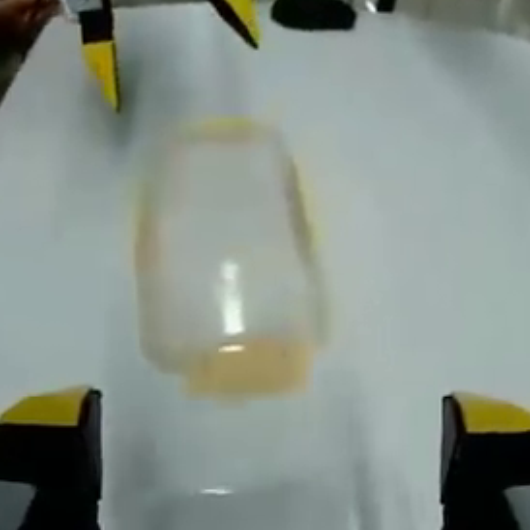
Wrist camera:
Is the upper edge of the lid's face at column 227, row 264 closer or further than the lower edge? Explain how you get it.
Normal (right, down, forward): [0.08, -0.49, -0.87]
Result: further
